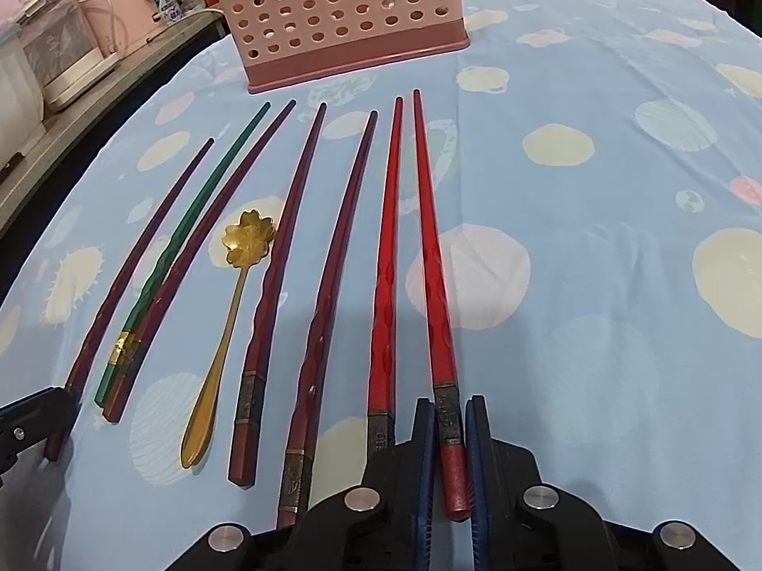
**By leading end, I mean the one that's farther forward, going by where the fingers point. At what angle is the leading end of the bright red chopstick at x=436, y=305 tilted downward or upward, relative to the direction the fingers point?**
37° upward

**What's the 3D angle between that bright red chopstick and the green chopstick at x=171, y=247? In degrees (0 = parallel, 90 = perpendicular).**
11°

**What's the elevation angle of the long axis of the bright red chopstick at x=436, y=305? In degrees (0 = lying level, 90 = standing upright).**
2°

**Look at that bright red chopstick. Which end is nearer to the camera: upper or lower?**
the lower end

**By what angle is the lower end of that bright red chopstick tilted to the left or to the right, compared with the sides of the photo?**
6° to the right

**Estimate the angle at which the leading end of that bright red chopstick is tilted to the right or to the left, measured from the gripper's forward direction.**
7° to the left

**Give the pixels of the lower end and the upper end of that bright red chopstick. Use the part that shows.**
x=459, y=520 and x=416, y=90

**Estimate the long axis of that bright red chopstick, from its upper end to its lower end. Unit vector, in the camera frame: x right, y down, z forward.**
[0.00, 0.75, -0.66]

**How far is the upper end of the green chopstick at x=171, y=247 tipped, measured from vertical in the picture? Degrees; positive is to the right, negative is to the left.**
30

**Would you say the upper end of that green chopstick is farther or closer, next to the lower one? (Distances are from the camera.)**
farther

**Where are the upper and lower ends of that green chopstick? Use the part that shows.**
x=270, y=103 and x=98, y=405

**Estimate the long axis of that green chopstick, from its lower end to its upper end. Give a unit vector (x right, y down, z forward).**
[0.18, -0.78, 0.59]

